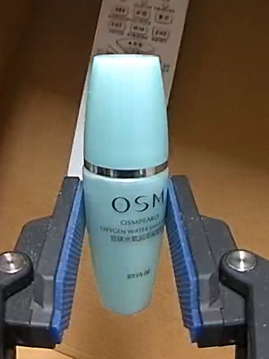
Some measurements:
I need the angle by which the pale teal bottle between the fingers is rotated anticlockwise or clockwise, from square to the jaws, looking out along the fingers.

clockwise by 1°

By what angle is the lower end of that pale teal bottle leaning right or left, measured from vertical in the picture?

left by 1°

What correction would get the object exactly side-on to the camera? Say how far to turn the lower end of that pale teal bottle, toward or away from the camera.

turn it toward the camera by 27°

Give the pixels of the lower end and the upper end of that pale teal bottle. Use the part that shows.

[124, 314] and [129, 55]

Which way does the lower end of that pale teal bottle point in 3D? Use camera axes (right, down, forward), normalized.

[-0.03, 0.92, 0.39]

